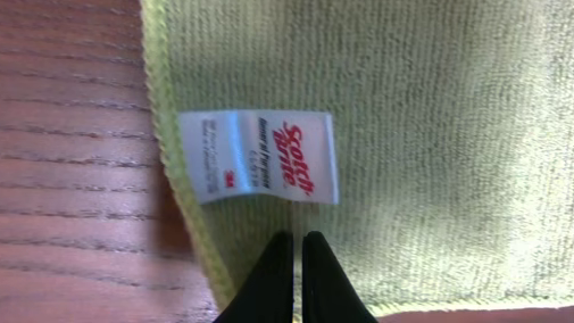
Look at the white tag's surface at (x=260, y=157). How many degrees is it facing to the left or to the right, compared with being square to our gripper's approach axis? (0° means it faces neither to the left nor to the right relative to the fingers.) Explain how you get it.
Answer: Normal (right, down, forward): [0.08, 0.32, -0.95]
Fingers: [0.02, -0.54, 0.84]
Result: 6° right
